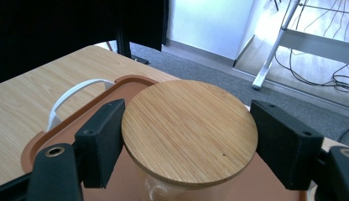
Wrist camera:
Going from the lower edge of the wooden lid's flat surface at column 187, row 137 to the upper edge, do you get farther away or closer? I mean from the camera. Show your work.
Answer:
Normal (right, down, forward): (0.02, -0.75, -0.66)
Result: farther away
